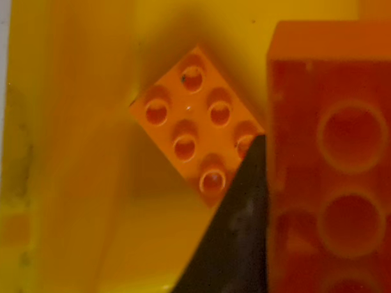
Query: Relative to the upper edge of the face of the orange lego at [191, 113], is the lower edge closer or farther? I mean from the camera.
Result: Farther
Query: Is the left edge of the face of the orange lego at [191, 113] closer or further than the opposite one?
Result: Further
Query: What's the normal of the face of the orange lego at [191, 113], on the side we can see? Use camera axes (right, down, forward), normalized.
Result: (-0.15, 0.29, -0.95)
